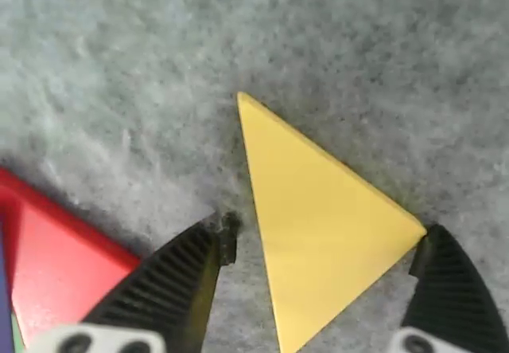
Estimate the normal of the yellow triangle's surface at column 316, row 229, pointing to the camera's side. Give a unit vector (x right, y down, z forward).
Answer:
[-0.04, 0.43, -0.90]
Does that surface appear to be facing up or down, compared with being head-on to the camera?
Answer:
Down
